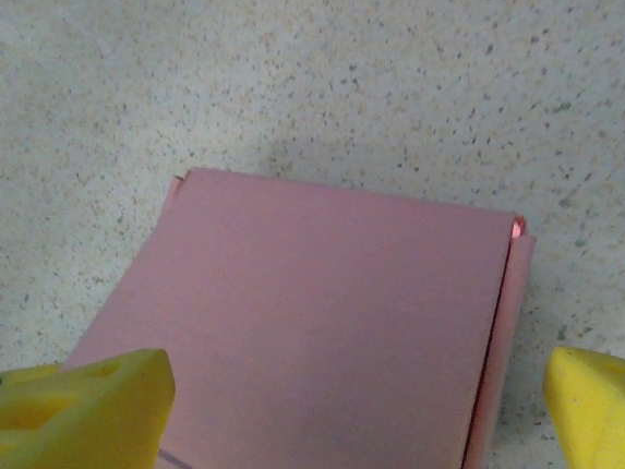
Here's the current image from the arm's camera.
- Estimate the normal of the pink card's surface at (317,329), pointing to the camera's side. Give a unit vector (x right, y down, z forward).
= [-0.39, -0.39, -0.84]
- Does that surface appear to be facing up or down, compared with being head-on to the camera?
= up
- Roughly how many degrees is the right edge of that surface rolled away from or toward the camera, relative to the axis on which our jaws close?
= 17° toward the camera
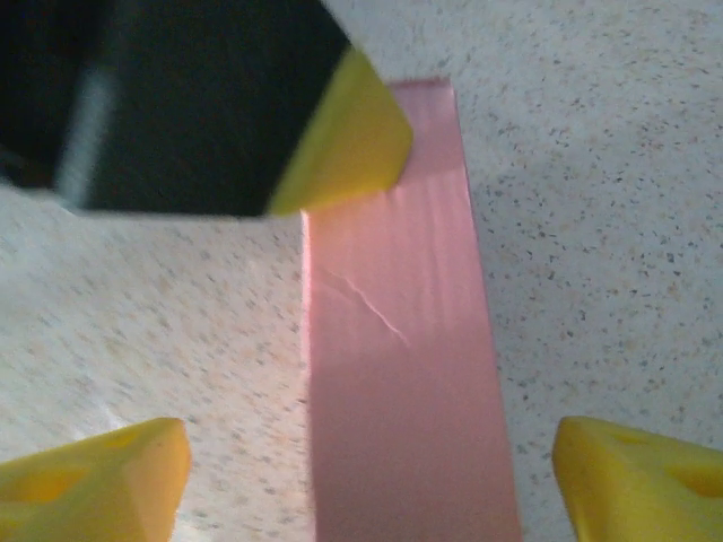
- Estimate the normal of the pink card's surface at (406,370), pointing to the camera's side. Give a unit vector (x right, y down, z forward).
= [-0.09, -0.33, -0.94]
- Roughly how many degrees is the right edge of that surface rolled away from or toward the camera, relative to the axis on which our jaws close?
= 4° toward the camera
